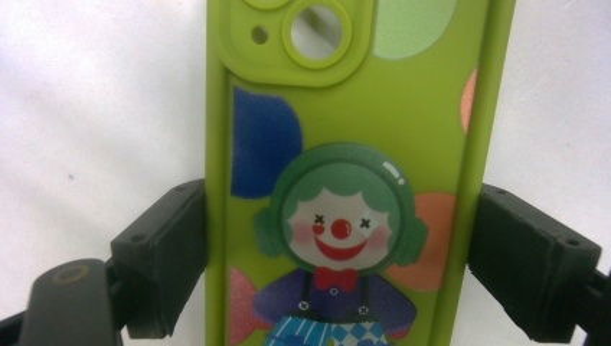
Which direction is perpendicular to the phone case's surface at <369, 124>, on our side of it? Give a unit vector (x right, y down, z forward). (-0.01, 0.22, -0.98)
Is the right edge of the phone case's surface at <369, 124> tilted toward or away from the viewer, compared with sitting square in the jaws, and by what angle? 1 degree toward the viewer
